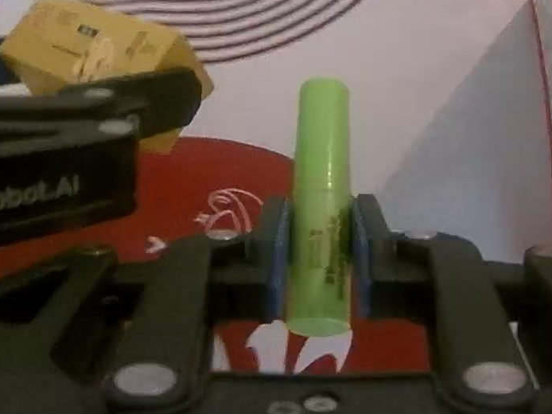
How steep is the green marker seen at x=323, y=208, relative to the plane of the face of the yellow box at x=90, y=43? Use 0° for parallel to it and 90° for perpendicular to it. 11°
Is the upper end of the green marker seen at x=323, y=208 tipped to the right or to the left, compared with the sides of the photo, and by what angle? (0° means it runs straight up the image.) right by 1°
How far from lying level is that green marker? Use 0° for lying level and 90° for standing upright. 9°
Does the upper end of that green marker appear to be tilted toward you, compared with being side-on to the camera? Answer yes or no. no
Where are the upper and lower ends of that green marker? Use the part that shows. x=326, y=78 and x=320, y=336
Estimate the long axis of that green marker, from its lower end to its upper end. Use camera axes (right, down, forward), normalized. x=0.07, y=-0.87, z=0.49
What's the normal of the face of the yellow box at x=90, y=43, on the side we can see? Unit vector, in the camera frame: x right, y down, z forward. x=-0.14, y=-0.33, z=-0.93
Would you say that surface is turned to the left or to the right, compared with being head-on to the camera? left
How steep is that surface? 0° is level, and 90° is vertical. 3°
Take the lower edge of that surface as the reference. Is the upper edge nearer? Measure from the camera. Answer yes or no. no
